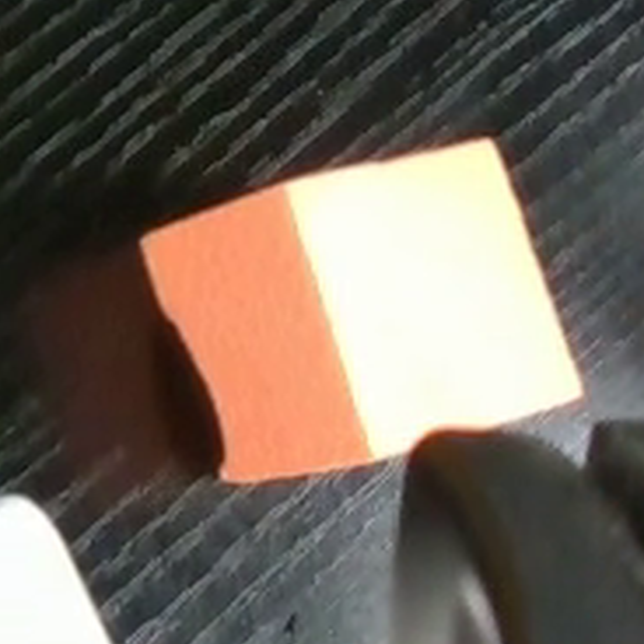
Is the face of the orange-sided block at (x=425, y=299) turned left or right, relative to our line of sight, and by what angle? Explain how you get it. Normal (right, down, forward): (0.59, -0.15, -0.79)
Result: right by 39°
